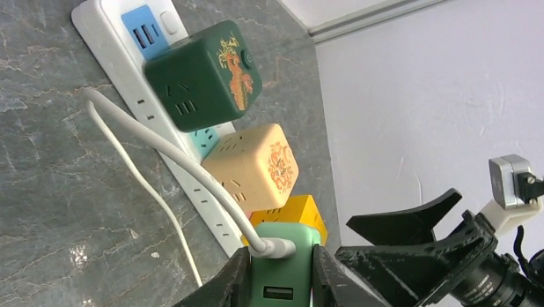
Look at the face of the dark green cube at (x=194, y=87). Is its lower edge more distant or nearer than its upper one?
more distant
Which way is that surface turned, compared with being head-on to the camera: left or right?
left
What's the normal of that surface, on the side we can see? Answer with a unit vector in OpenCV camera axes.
x=-0.31, y=0.53, z=-0.79
